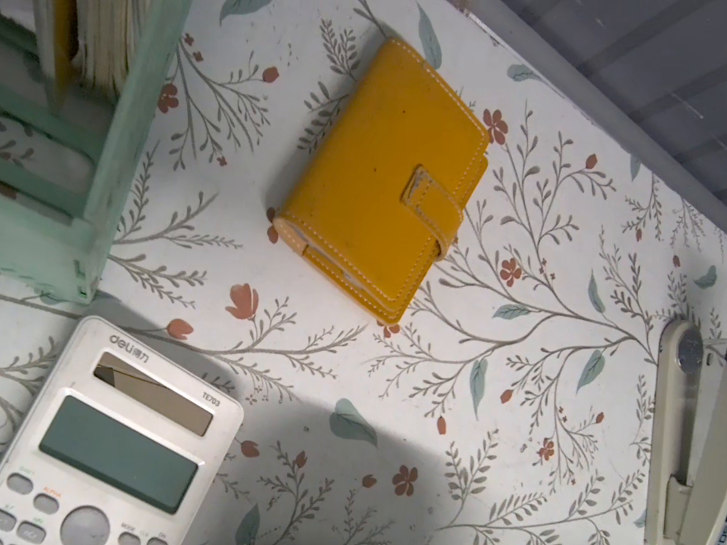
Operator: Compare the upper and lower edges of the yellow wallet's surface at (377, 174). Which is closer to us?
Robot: lower
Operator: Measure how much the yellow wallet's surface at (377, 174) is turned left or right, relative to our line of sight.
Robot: right by 31 degrees
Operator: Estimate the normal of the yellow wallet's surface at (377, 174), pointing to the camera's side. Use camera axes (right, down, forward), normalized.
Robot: [0.48, -0.20, -0.86]
